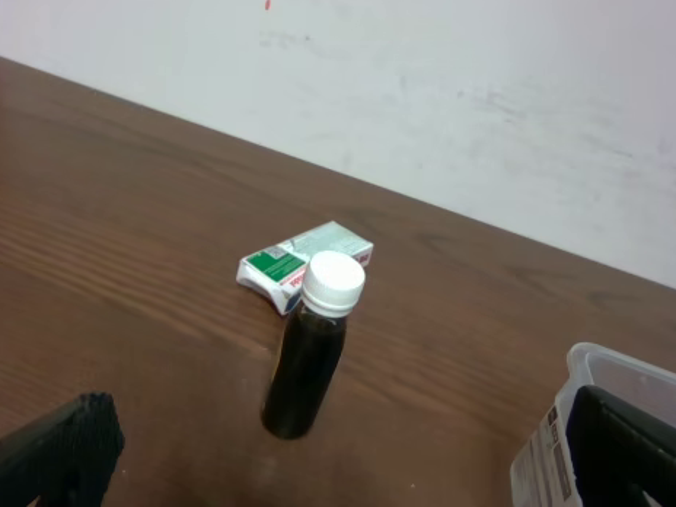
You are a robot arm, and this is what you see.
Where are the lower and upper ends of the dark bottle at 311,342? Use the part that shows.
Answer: 280,437 and 340,253
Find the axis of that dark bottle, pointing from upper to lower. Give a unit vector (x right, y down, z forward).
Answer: x=-0.28, y=0.87, z=0.41
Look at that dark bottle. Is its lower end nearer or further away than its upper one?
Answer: Further away.
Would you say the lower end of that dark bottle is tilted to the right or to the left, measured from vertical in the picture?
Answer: Left.
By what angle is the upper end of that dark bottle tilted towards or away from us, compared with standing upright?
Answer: 7° away.
